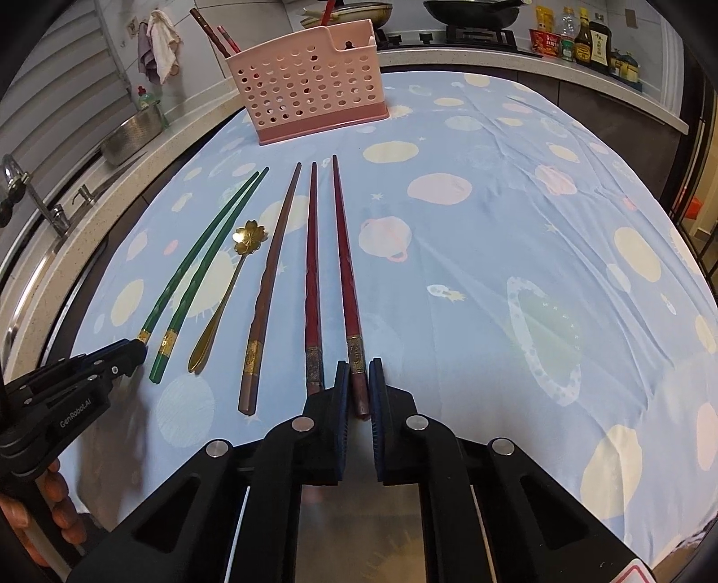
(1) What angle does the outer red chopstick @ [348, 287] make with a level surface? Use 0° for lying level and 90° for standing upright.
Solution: 0°.
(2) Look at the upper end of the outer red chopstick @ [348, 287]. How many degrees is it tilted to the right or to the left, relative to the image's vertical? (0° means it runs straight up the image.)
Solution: 6° to the left.
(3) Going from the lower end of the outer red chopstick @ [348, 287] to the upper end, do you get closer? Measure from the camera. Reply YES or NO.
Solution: NO
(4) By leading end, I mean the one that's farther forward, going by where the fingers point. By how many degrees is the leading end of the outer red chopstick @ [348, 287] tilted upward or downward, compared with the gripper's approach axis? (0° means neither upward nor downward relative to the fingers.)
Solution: 40° upward.
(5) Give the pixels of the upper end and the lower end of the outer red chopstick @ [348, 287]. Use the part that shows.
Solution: [334, 155] and [363, 419]
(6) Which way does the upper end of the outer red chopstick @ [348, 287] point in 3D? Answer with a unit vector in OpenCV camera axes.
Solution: (-0.11, -0.79, 0.61)
